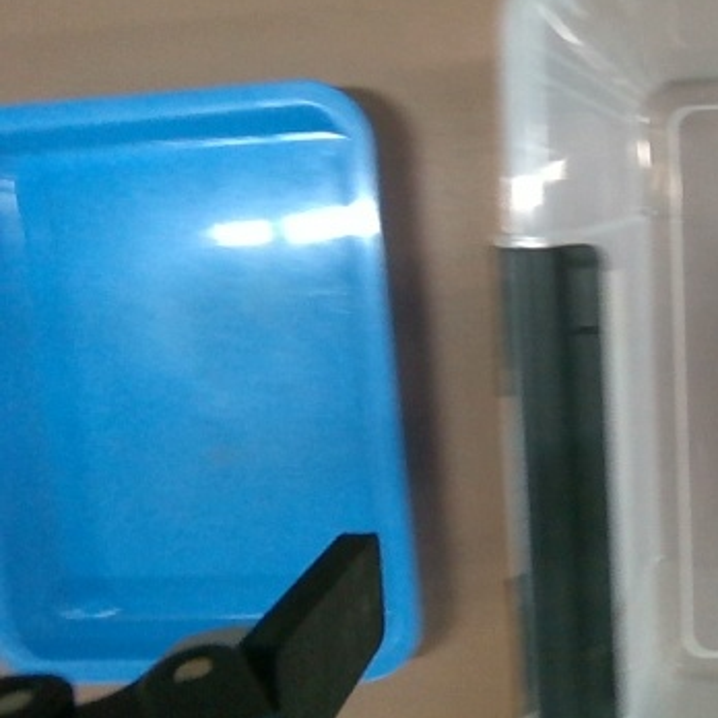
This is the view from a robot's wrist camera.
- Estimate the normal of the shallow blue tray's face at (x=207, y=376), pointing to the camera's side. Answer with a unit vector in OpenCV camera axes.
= x=-0.43, y=0.18, z=-0.88
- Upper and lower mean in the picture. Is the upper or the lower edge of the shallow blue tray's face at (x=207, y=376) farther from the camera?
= lower
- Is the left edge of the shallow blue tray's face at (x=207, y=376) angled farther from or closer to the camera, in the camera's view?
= farther
